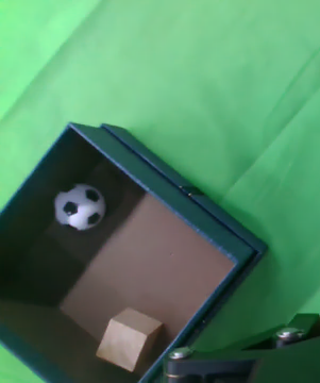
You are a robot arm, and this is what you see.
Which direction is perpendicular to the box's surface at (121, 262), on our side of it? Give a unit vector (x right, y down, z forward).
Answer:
x=-0.36, y=0.03, z=-0.93
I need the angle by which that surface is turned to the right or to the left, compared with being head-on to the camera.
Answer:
25 degrees to the left.
